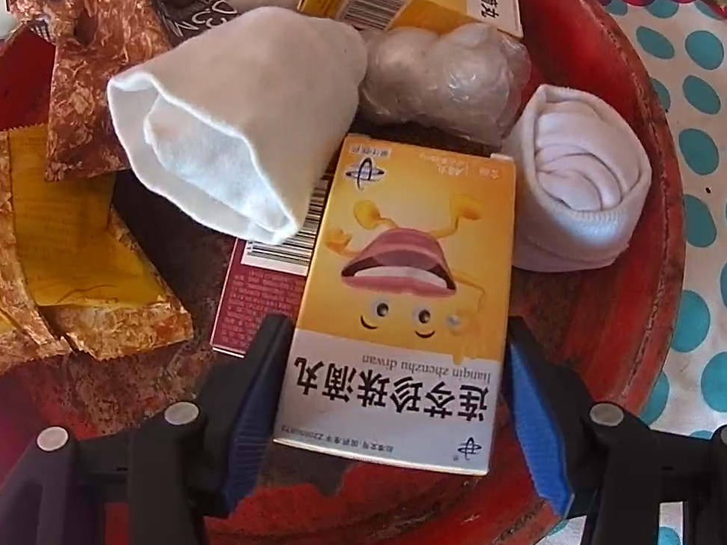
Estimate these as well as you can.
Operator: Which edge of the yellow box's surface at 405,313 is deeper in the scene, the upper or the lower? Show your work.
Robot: Normal (right, down, forward): [-0.02, -0.32, -0.95]
Result: the upper edge
